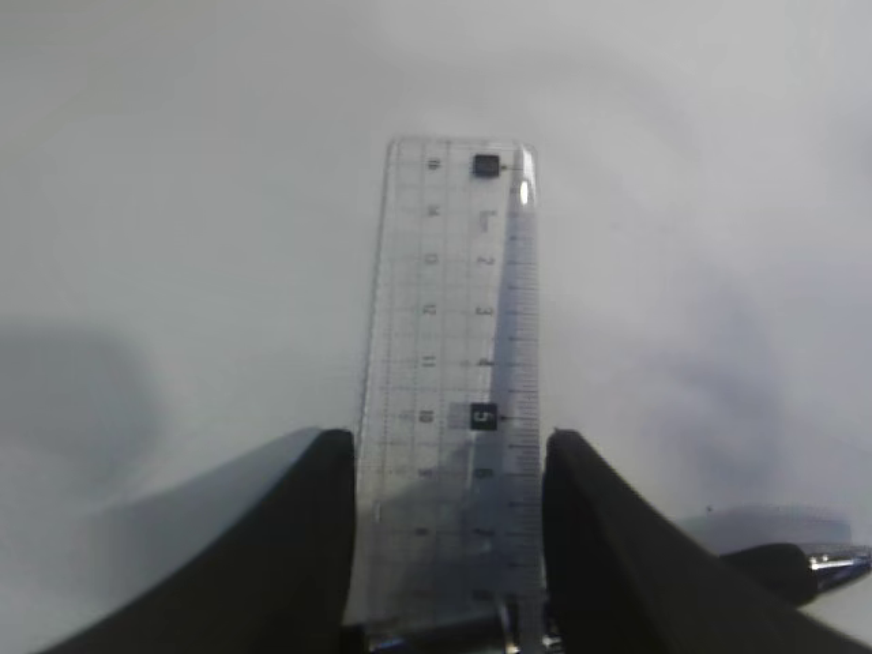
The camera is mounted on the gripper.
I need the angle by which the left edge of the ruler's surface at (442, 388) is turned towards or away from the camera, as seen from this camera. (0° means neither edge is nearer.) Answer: 5 degrees towards
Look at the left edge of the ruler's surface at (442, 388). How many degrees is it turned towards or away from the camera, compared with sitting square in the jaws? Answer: 5 degrees towards
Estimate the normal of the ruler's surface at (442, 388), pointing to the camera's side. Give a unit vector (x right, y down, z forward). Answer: [0.09, -0.14, -0.99]
